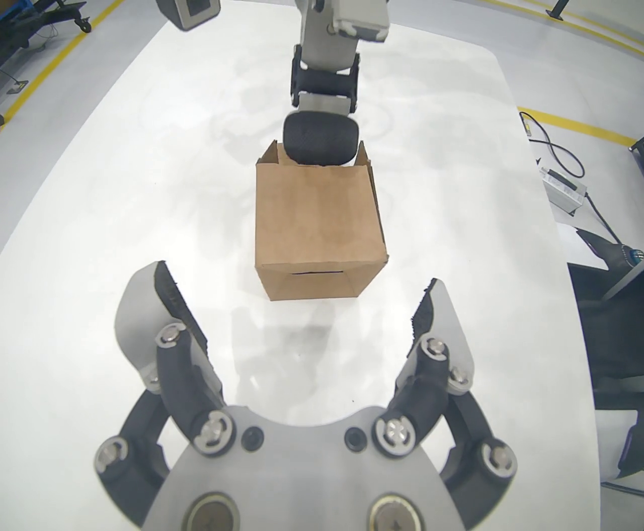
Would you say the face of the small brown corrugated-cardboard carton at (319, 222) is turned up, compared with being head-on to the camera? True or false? true
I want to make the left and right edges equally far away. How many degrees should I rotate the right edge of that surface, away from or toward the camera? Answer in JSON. {"turn": "toward", "degrees": 7}
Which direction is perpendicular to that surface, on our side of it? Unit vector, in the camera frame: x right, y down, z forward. x=0.12, y=-0.36, z=-0.93
